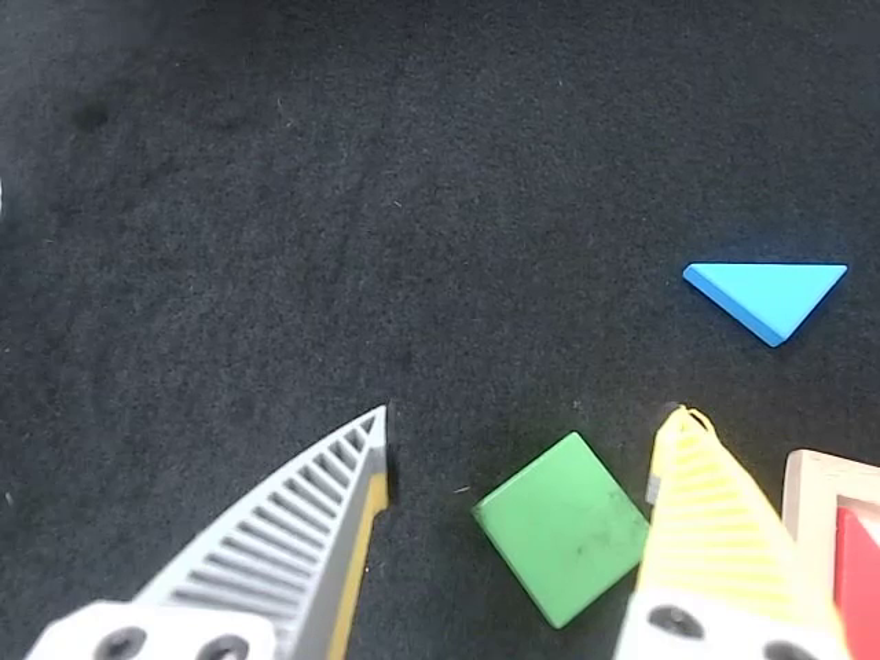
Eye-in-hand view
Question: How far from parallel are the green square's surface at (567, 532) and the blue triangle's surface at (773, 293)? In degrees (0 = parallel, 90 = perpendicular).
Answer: 5 degrees

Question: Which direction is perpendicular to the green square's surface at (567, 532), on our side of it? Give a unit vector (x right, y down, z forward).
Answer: x=0.04, y=-0.33, z=-0.94

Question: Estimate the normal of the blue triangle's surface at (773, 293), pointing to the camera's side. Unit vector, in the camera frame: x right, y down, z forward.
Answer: x=-0.02, y=-0.40, z=-0.92

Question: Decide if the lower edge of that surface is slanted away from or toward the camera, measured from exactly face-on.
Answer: toward

